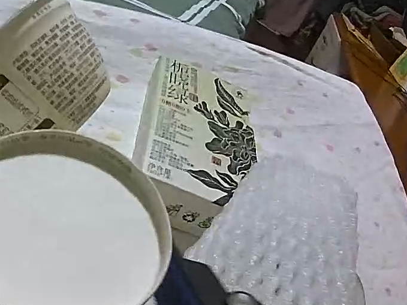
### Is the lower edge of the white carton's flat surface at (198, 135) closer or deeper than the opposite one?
closer

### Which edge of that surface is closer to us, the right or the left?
left

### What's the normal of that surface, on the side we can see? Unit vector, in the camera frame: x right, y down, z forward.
[0.47, -0.63, -0.62]

